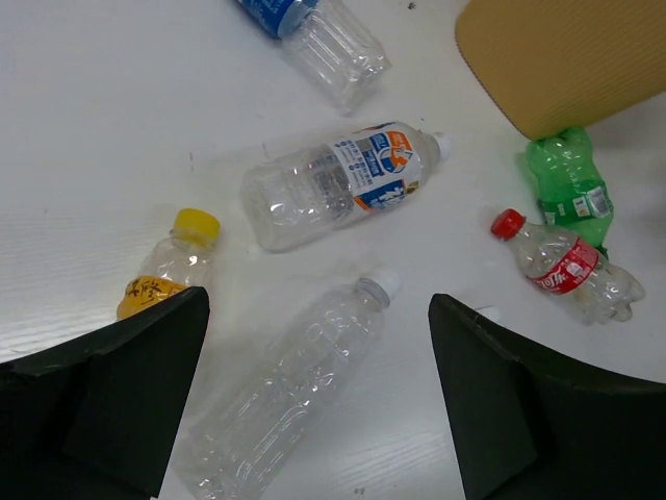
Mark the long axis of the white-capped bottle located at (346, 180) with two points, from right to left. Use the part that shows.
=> (448, 140) and (249, 220)
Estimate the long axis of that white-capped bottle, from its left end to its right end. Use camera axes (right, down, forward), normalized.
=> x=0.84, y=-0.40, z=0.37
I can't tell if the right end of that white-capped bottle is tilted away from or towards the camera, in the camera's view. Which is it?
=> Away.
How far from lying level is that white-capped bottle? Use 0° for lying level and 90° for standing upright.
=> 3°.
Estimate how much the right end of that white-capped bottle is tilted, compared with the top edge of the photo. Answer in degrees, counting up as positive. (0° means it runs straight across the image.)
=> 22
